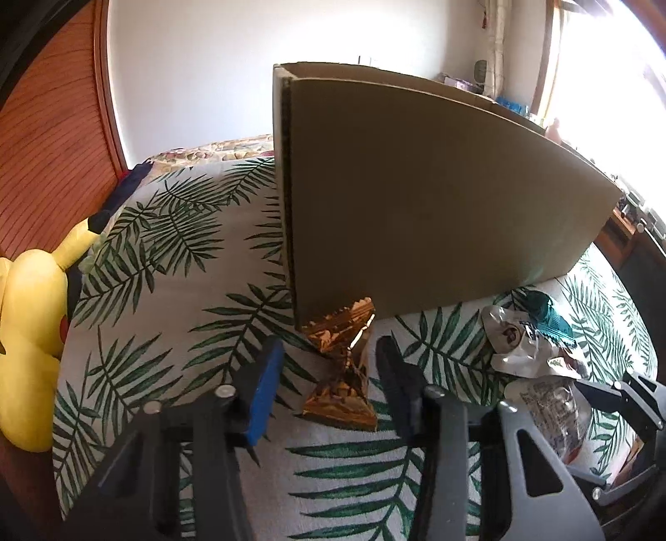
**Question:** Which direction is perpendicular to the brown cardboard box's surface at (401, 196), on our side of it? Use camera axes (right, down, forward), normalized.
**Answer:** [0.20, 0.76, -0.62]

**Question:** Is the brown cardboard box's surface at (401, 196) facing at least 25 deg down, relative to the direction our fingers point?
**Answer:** Yes

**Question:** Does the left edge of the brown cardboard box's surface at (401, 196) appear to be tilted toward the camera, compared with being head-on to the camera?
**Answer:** Yes

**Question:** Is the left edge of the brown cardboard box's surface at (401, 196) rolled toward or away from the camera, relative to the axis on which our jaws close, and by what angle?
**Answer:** 11 deg toward

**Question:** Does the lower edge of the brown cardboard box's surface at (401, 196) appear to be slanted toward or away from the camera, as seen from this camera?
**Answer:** Away

